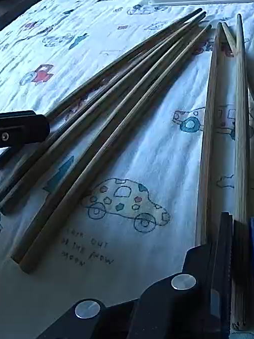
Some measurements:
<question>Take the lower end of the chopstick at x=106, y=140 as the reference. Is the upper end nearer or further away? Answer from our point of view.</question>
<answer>Further away.</answer>
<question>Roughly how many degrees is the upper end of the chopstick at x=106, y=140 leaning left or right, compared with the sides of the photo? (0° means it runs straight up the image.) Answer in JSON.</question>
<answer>{"direction": "right", "degrees": 37}</answer>
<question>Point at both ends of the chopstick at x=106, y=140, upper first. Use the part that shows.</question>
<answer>x=207, y=22 and x=20, y=268</answer>
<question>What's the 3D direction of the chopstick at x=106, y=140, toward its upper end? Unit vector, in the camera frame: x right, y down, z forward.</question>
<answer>x=0.51, y=-0.75, z=0.42</answer>
